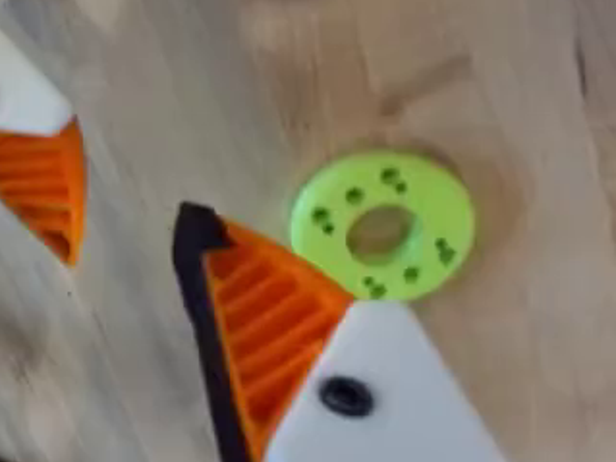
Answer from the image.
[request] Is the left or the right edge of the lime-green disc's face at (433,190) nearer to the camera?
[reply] the left edge
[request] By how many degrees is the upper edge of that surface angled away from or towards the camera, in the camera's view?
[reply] towards the camera by 16°
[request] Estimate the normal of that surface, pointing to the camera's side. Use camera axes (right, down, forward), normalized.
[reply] x=0.23, y=0.30, z=-0.93
